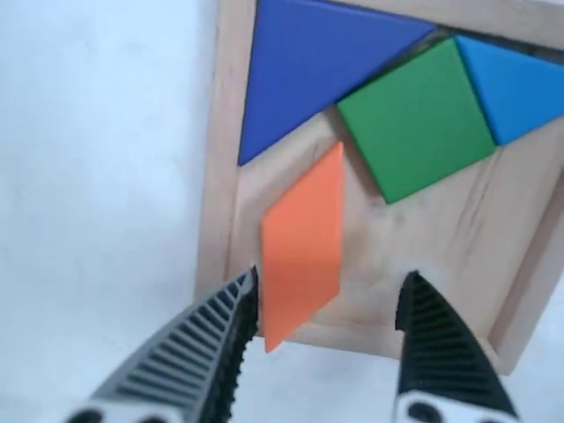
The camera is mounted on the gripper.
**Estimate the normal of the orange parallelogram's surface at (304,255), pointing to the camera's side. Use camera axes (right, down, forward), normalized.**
(-0.04, 0.31, -0.95)

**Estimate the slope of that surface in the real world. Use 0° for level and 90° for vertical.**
4 degrees

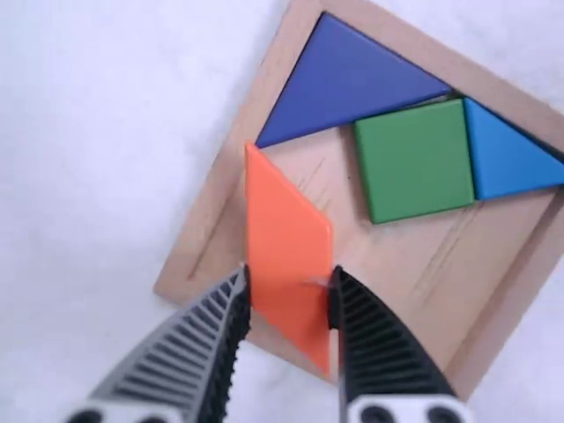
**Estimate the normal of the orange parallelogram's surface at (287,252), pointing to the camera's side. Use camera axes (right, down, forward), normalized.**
(-0.08, 0.21, -0.97)

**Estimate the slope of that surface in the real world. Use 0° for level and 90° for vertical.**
5 degrees

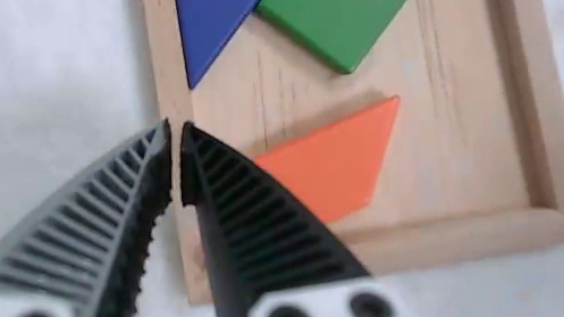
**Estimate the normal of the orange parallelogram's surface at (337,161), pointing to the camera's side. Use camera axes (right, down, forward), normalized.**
(0.18, 0.13, -0.97)

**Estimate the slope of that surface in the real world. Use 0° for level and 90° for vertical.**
1 degree

